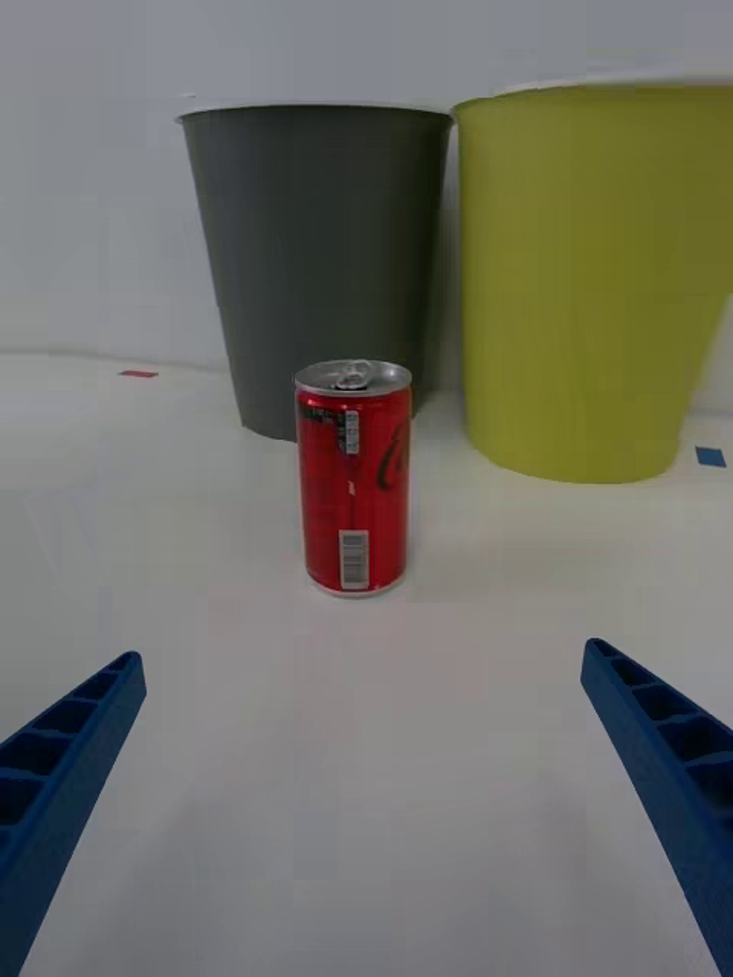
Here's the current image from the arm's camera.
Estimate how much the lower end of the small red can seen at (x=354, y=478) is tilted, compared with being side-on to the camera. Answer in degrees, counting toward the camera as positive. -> -26
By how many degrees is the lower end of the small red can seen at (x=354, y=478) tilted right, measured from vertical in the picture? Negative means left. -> 1
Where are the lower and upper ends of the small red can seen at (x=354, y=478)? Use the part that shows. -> (x=357, y=594) and (x=351, y=360)
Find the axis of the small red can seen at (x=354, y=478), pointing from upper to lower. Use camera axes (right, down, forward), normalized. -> [0.01, 0.90, 0.43]
